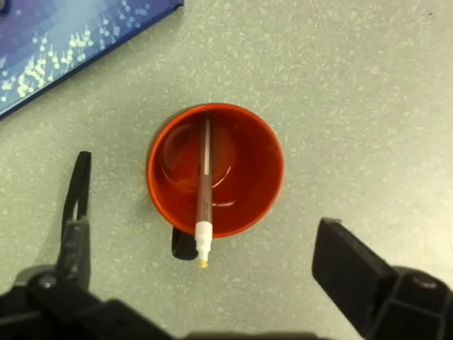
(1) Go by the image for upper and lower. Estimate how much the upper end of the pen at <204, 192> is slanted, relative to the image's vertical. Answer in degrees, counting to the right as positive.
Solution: 1
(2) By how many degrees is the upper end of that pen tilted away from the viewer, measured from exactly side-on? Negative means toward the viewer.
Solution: 36
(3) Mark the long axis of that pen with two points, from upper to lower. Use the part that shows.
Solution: <206, 116> and <203, 268>
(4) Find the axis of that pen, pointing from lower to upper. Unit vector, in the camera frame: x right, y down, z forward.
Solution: [-0.02, -0.79, 0.62]
